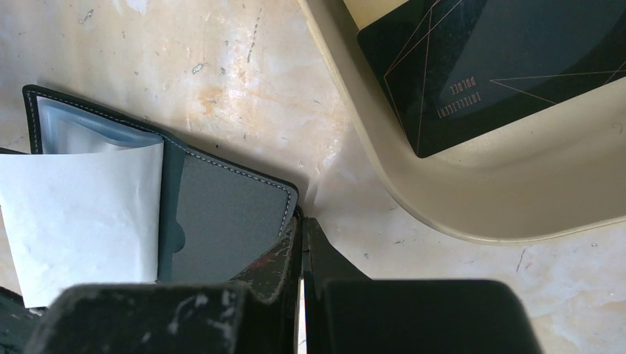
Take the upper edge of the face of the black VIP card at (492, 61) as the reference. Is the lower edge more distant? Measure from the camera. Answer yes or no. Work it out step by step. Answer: Normal (right, down, forward): x=-0.15, y=0.54, z=-0.83
Result: Yes.
